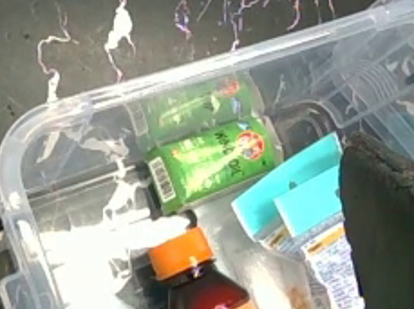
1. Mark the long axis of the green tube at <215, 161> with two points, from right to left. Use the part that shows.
<277, 136> and <154, 186>
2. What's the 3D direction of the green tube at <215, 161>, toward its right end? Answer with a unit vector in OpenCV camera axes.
(0.88, -0.35, 0.31)
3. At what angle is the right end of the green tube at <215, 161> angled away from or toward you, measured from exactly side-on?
19° away
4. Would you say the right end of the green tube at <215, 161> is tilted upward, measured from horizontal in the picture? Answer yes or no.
yes
